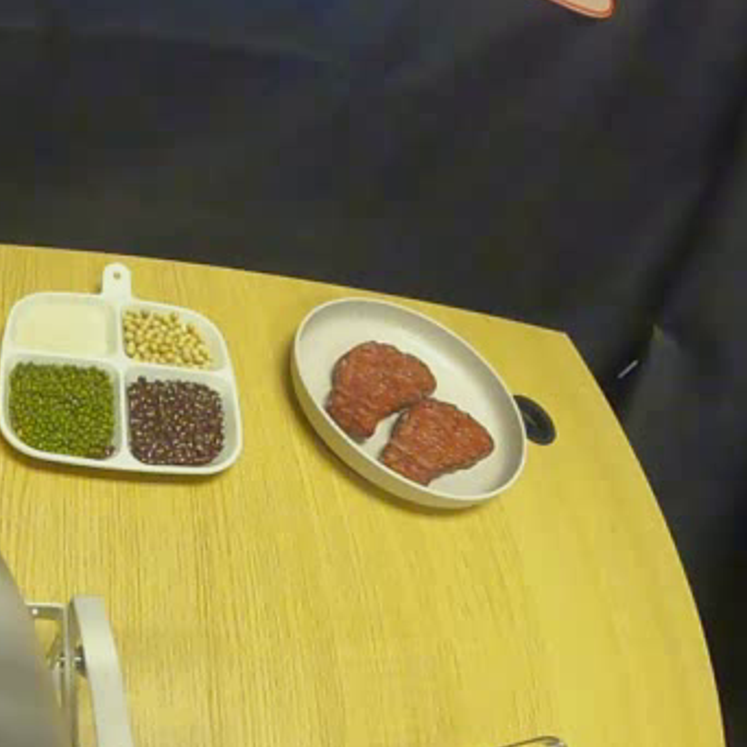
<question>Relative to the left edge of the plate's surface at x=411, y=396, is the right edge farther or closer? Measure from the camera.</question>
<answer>farther</answer>
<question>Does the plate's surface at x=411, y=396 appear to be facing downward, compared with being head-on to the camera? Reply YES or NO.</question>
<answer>NO</answer>
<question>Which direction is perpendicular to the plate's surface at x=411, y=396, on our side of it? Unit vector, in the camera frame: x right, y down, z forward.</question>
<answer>[0.44, -0.66, -0.60]</answer>
